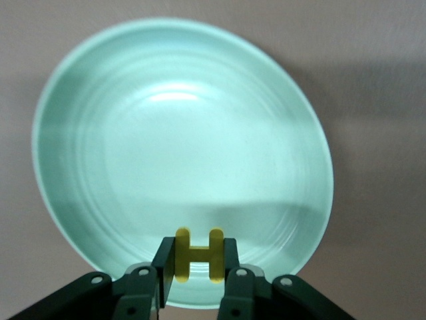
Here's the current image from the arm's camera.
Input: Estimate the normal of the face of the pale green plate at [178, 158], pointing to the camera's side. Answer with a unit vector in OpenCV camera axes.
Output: (-0.19, 0.33, -0.92)
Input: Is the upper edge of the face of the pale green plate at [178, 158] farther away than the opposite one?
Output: no
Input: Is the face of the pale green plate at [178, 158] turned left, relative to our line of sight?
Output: yes
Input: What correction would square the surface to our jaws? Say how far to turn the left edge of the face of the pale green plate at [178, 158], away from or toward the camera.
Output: turn it toward the camera by 11°
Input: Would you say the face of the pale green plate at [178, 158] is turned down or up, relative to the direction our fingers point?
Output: down
